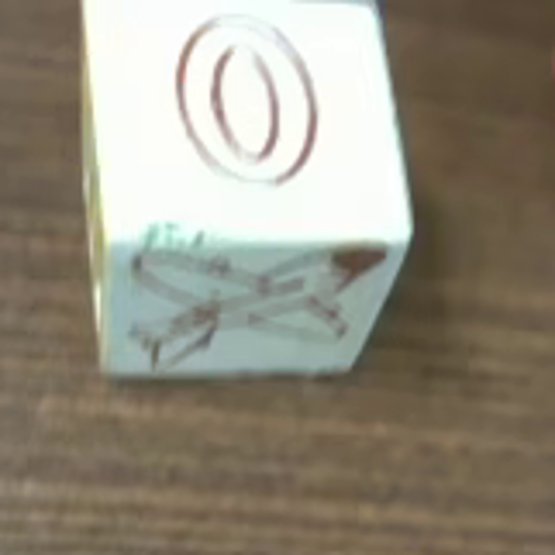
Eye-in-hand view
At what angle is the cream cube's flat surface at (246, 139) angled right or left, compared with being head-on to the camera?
7 deg right

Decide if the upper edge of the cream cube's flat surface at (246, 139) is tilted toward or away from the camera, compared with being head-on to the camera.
Away

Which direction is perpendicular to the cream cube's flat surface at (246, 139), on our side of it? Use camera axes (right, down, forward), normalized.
(0.12, -0.49, -0.86)

